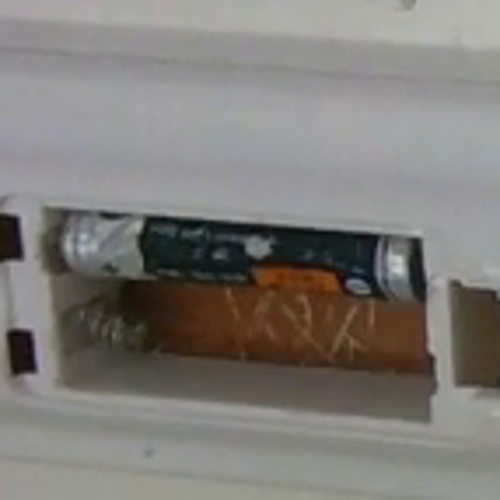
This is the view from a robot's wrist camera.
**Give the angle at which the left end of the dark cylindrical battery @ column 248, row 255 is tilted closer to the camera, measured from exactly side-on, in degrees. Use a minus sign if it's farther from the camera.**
-34

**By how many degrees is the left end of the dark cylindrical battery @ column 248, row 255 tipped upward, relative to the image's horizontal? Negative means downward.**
5

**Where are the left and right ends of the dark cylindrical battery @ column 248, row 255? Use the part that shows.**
column 51, row 240 and column 427, row 270

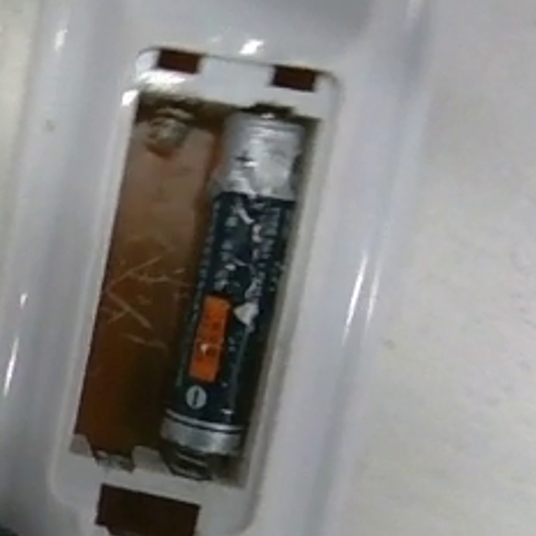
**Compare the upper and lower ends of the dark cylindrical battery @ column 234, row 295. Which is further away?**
lower

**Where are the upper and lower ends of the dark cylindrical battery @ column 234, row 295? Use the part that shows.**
column 272, row 109 and column 197, row 476

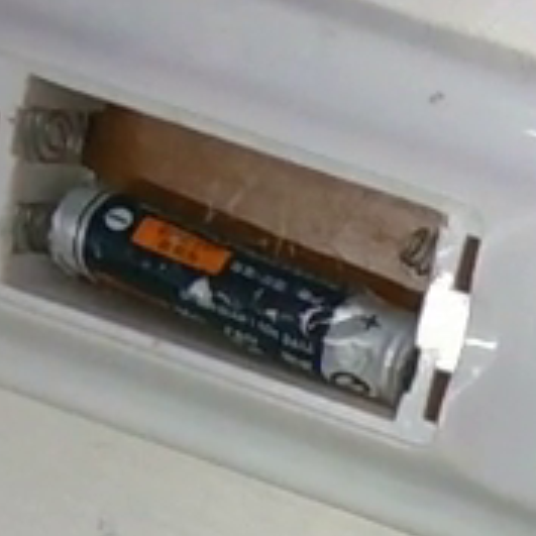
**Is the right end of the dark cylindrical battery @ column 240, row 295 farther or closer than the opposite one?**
closer

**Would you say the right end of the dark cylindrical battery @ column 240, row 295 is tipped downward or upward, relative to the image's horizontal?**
down

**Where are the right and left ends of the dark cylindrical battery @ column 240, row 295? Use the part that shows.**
column 410, row 370 and column 52, row 213

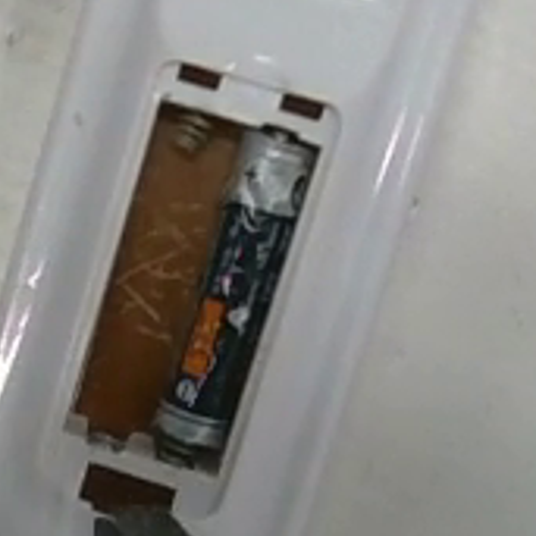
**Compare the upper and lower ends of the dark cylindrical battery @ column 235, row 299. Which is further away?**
lower

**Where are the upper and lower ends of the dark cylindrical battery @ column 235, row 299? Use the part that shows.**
column 289, row 134 and column 183, row 461

